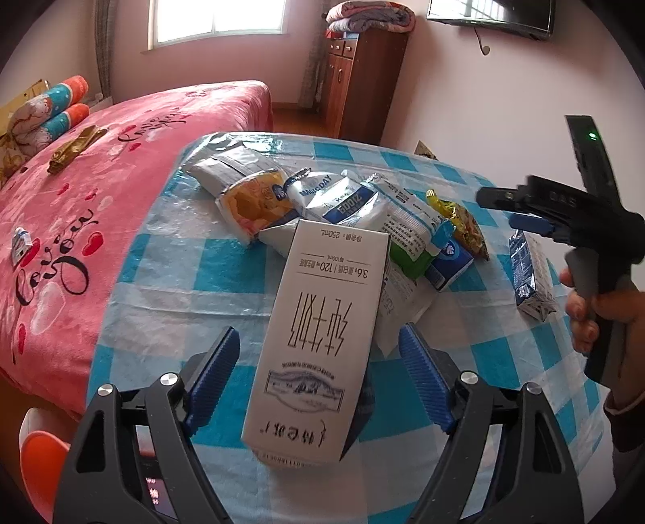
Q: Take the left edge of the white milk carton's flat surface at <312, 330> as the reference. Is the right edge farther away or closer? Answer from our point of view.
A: closer
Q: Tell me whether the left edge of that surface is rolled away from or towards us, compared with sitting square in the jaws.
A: away
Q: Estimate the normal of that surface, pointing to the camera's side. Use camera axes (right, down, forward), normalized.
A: [-0.13, -0.39, -0.91]
